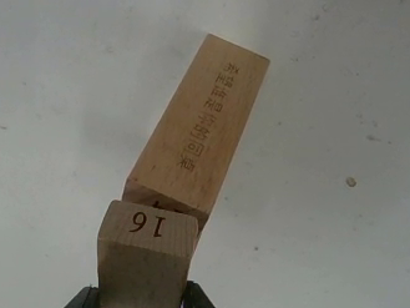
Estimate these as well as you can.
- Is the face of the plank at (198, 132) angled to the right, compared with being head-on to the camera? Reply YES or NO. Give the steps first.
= Normal (right, down, forward): [0.28, -0.63, -0.72]
Result: YES
